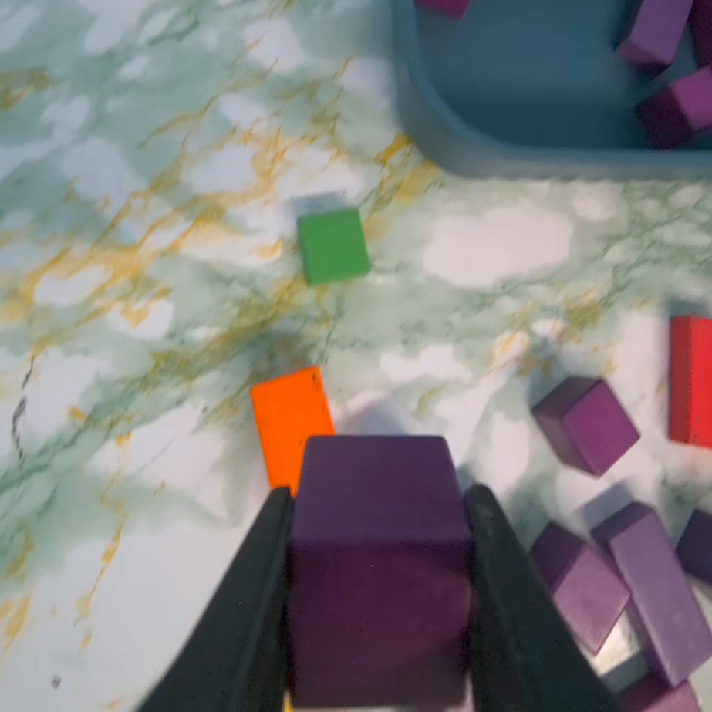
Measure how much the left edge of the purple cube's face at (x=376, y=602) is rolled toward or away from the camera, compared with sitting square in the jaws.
toward by 3 degrees
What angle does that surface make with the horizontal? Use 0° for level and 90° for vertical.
27 degrees
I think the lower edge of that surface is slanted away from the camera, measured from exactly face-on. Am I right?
yes
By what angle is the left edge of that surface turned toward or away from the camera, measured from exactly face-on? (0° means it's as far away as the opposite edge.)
toward by 5 degrees
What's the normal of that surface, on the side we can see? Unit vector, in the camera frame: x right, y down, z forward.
x=0.03, y=0.43, z=-0.90
